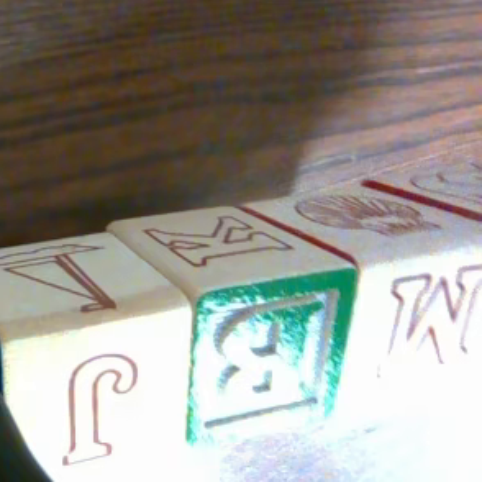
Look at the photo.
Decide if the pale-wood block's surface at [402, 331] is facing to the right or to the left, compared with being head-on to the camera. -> To the right.
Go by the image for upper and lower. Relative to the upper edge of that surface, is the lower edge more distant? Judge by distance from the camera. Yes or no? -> Yes.
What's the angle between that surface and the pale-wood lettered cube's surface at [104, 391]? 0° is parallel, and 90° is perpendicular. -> 3 degrees.
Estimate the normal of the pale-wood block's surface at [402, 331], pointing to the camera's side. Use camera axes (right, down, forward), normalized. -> (0.64, 0.38, -0.67)
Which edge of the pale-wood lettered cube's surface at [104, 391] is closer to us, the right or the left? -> The left edge.
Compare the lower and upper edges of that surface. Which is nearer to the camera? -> The upper edge.
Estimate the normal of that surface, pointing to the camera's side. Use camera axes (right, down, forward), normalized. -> (0.60, 0.37, -0.71)
